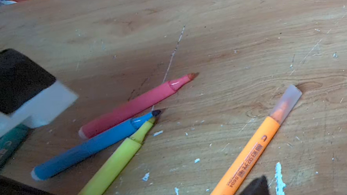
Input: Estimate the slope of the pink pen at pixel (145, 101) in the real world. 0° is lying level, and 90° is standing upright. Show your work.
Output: Ends: right (197, 73); left (80, 136)
Axis, left to right (right, down, forward): (0.79, -0.46, -0.40)
Up: (-0.62, -0.54, -0.57)
Result: 1 degree.
